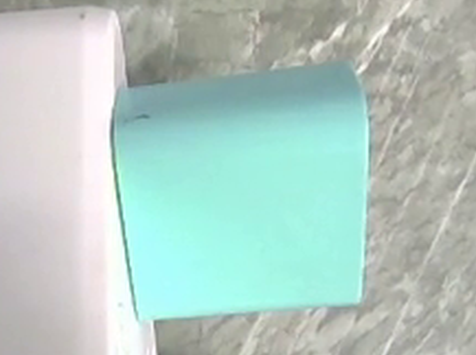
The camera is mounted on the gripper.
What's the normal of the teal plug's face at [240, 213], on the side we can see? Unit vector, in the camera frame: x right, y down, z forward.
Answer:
(0.08, 0.34, -0.94)
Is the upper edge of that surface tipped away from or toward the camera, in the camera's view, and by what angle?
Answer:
22° toward the camera
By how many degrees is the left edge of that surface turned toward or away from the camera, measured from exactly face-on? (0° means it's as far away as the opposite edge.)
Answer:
5° toward the camera
